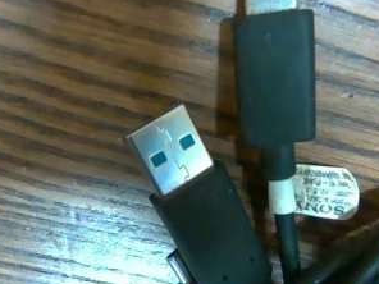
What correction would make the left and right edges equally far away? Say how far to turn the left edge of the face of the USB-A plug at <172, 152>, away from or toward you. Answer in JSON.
{"turn": "away", "degrees": 3}
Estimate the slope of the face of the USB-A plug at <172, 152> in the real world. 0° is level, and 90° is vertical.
19°.
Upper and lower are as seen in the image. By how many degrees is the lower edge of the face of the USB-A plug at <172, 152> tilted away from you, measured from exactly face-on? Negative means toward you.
2
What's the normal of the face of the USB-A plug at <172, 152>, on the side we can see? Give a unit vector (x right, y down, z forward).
(0.10, 0.01, -1.00)
